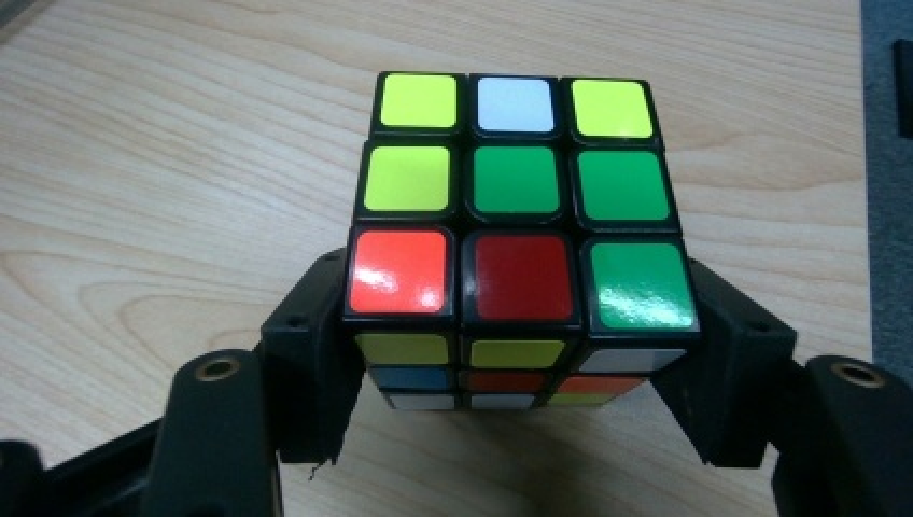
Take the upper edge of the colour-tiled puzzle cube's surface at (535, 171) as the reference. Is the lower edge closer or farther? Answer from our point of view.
closer
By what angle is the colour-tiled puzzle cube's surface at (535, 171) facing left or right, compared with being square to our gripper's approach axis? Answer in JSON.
{"direction": "right", "degrees": 2}
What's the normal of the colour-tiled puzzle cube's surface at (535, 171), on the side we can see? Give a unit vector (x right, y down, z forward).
[0.03, -0.39, -0.92]
